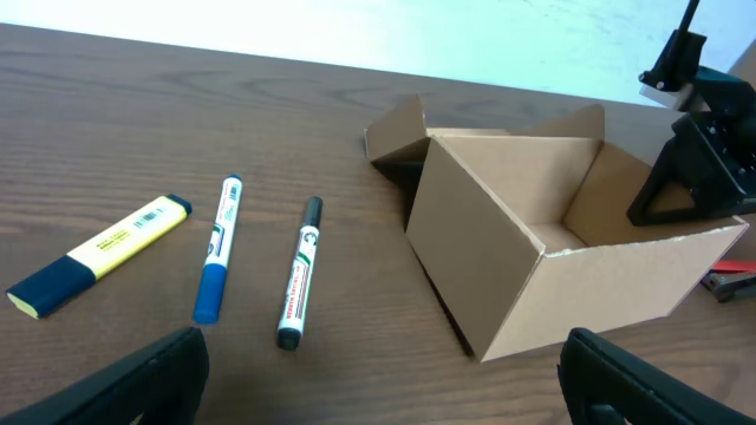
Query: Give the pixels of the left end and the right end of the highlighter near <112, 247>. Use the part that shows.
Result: <19, 308> and <186, 199>
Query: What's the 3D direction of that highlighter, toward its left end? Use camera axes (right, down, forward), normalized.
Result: x=-0.40, y=0.53, z=-0.75
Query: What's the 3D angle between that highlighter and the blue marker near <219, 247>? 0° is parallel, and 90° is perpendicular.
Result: 32 degrees
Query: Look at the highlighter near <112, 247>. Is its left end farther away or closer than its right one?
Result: closer
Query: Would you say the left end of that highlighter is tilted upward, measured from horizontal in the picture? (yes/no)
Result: no
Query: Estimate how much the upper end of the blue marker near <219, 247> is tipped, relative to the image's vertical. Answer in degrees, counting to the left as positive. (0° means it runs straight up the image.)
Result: -12
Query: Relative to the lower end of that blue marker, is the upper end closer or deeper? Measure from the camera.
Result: deeper
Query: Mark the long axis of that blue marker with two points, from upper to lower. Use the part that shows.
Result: <235, 174> and <203, 324>
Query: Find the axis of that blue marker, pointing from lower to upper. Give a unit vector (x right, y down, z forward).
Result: x=-0.12, y=-0.71, z=0.70
